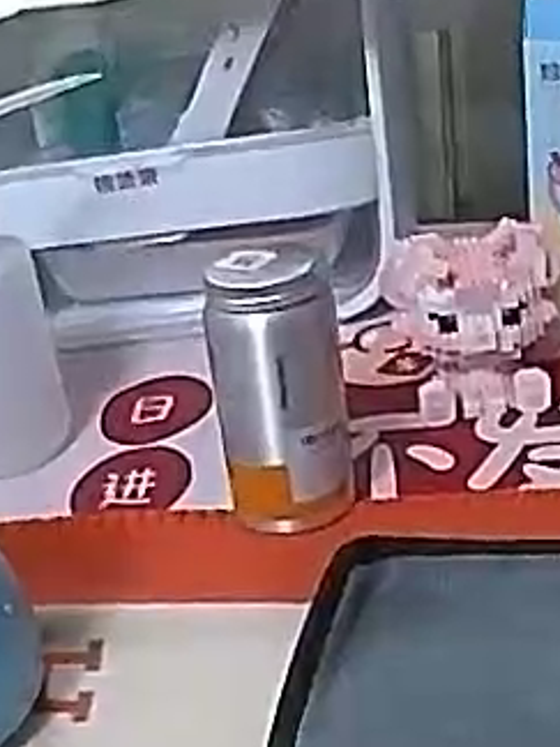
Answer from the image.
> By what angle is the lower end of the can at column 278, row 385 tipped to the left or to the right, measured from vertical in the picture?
To the right by 6°
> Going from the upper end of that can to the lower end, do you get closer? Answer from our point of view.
No
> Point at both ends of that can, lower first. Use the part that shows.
column 292, row 526 and column 265, row 244
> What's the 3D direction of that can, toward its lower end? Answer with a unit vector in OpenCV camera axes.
x=0.10, y=0.92, z=0.38
